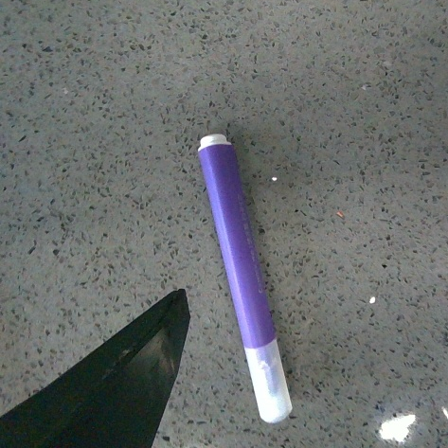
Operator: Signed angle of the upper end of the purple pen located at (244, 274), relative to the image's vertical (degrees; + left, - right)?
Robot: 13
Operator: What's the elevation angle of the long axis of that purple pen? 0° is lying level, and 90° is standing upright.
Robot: 1°.
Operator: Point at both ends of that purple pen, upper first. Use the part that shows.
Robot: (213, 134) and (277, 422)
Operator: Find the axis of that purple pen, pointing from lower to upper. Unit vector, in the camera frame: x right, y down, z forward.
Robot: [-0.21, -0.98, 0.03]
